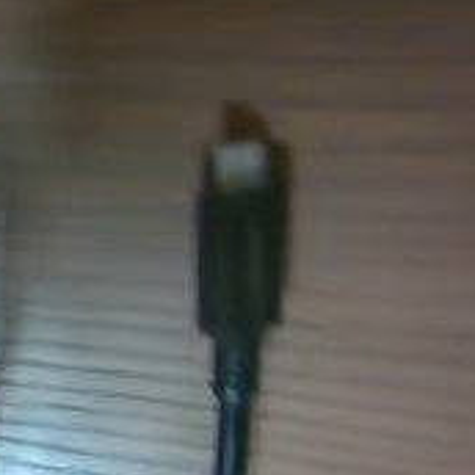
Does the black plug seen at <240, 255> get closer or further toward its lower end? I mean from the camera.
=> further
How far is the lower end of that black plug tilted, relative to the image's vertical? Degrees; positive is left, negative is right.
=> 2
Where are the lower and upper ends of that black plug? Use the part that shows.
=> <236, 399> and <244, 104>
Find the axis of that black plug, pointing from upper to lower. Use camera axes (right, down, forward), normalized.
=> [0.02, 0.97, 0.23]
